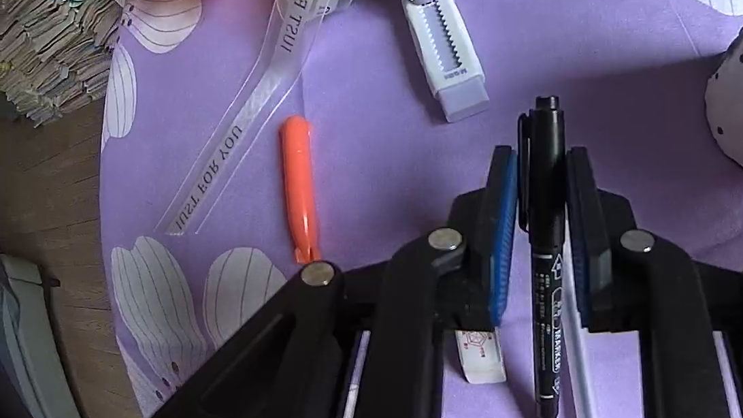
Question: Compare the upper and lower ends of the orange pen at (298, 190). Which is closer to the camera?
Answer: The lower end

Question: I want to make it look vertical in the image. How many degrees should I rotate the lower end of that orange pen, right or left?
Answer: Turn it left by 6 deg

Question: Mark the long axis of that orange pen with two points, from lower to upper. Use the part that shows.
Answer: (308, 264) and (294, 115)

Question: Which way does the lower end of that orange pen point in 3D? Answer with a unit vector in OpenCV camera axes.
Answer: [0.13, 0.98, -0.14]

